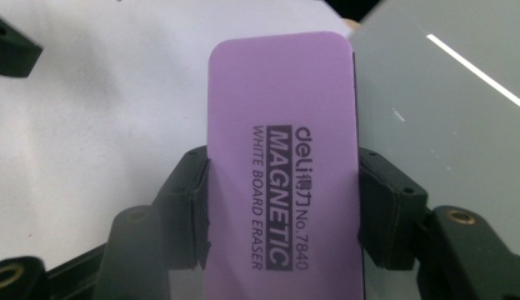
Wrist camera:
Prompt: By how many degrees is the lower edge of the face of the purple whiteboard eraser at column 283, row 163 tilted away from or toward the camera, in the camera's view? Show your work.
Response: Normal (right, down, forward): x=-0.13, y=-0.14, z=-0.98
Result: 5 deg toward

